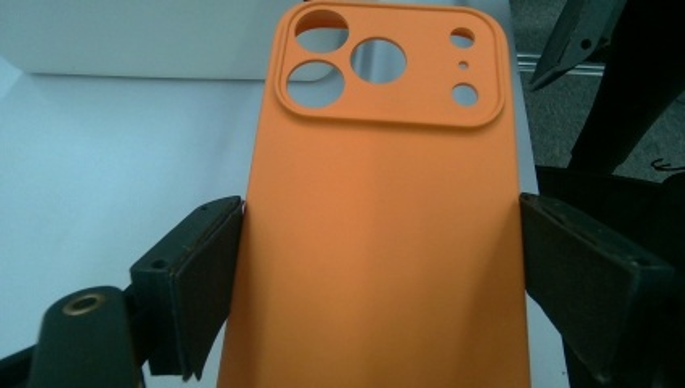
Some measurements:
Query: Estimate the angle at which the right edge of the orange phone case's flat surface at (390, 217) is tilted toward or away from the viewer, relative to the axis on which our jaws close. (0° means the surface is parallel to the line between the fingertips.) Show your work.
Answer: Normal (right, down, forward): x=-0.01, y=-0.28, z=-0.96
Line between the fingertips: x=1.00, y=0.00, z=0.00
Result: 1° toward the viewer
